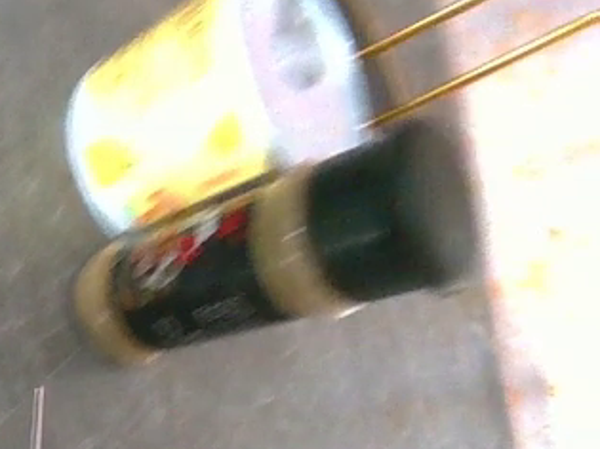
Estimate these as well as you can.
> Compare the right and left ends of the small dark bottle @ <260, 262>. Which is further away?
The left end
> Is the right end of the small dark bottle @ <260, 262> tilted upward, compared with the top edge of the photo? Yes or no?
Yes
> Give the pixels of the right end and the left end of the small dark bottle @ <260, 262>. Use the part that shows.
<472, 194> and <80, 320>
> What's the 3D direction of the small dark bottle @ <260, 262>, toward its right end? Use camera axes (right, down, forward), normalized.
(0.86, -0.27, -0.44)
